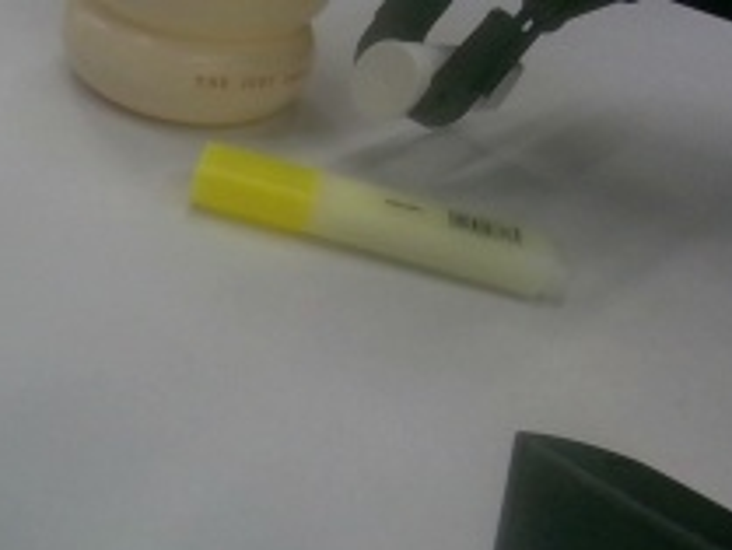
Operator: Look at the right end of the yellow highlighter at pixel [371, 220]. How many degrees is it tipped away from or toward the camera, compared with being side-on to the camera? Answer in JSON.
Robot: {"direction": "away", "degrees": 8}
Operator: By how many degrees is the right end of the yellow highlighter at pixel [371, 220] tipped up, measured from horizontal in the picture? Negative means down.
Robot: -16
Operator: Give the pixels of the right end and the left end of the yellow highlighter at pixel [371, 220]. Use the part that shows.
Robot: [568, 276] and [196, 170]
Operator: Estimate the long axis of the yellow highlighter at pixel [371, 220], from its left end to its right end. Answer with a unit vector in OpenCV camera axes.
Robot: [0.94, 0.31, 0.15]
